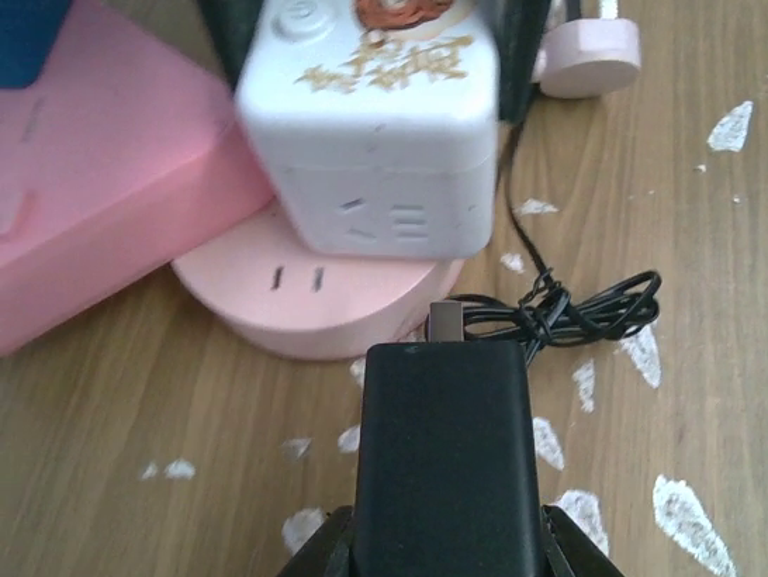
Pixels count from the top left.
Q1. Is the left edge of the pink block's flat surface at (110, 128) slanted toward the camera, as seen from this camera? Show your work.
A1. Normal (right, down, forward): x=-0.19, y=-0.42, z=-0.89
Result: No

